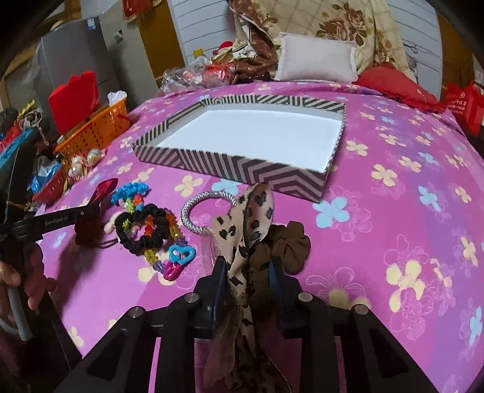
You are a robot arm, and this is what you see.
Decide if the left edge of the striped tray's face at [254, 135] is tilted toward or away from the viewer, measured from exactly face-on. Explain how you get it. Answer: Normal (right, down, forward): [-0.18, -0.69, -0.70]
Result: Away.
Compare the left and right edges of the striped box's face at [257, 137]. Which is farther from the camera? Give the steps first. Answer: Normal (right, down, forward): [-0.18, -0.69, -0.70]
Result: Left.
